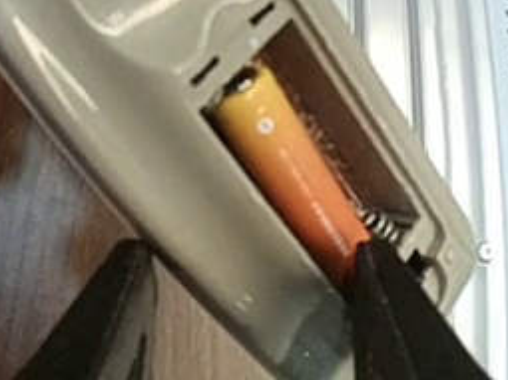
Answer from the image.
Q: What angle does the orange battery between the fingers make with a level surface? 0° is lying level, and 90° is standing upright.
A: 23 degrees
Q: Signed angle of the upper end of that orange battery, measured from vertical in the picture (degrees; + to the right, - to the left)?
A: -33
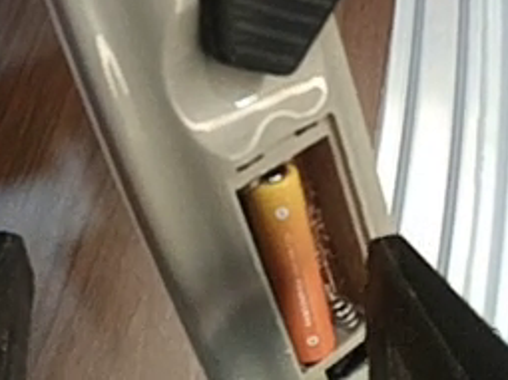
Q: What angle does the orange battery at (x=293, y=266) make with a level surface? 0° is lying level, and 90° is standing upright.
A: 28 degrees
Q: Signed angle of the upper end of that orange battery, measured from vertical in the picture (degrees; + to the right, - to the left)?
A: -16
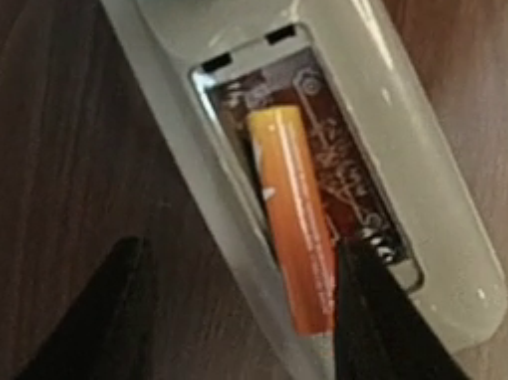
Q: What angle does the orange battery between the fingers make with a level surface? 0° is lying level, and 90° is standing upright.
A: 12 degrees
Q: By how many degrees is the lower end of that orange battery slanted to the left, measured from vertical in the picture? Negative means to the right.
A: -12
